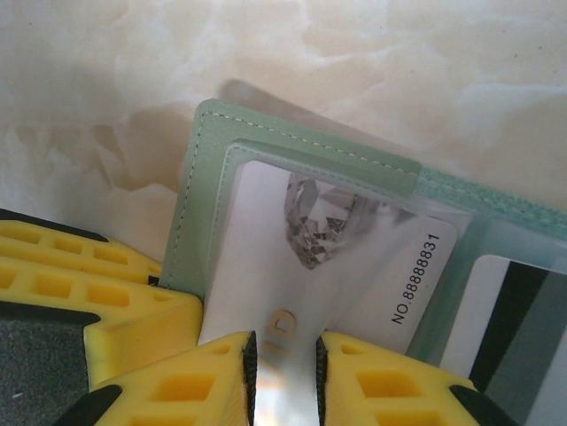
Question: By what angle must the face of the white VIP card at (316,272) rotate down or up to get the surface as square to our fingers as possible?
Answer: turn it 16° down

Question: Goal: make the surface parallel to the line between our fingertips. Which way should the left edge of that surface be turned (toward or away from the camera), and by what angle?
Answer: turn it 13° toward the camera

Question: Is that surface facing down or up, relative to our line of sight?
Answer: down

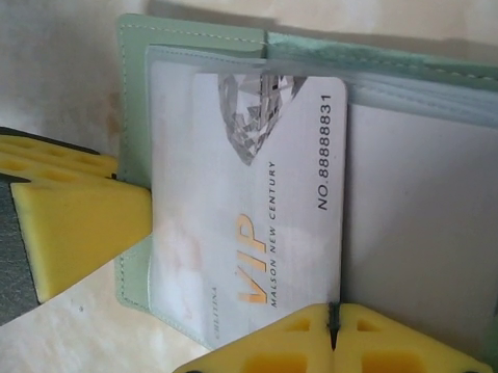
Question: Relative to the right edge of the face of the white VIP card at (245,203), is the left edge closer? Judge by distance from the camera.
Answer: no

